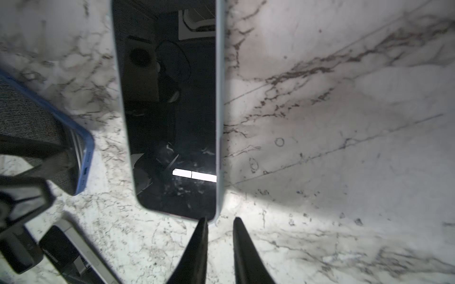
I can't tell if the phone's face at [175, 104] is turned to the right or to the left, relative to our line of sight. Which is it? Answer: Left.
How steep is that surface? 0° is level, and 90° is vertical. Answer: 0 degrees.
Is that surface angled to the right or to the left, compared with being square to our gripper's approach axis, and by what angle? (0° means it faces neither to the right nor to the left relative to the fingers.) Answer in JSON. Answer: {"direction": "left", "degrees": 17}
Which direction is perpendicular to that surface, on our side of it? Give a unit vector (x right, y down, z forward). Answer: x=-0.24, y=0.25, z=-0.94
